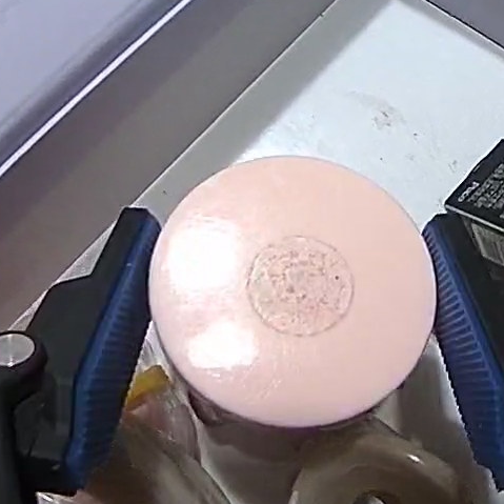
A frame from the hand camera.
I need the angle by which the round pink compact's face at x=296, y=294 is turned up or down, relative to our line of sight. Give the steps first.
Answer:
Normal (right, down, forward): [0.03, -0.28, -0.96]
Result: Up by 12°.
